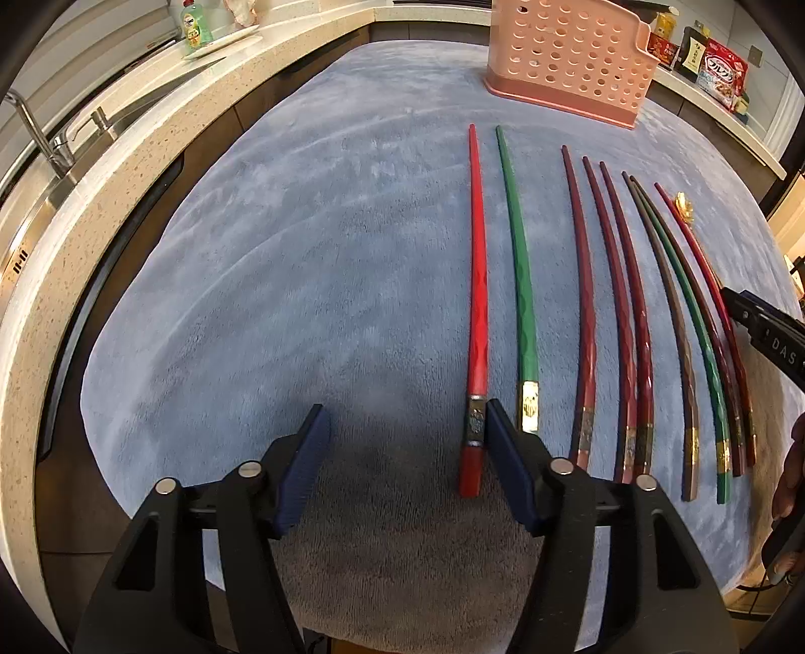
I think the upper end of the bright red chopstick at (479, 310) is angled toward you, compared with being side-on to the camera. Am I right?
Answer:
no
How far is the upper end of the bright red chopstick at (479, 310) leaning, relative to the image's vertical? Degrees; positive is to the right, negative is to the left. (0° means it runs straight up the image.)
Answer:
0
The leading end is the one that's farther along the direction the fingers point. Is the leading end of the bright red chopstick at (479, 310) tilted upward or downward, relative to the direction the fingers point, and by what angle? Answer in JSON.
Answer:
{"direction": "up", "degrees": 50}
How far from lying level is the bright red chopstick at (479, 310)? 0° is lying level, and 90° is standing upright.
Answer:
0°
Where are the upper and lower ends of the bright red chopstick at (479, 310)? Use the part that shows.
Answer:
(471, 124) and (468, 497)
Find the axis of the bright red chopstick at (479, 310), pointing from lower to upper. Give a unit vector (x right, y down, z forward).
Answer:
x=0.12, y=-0.90, z=0.41
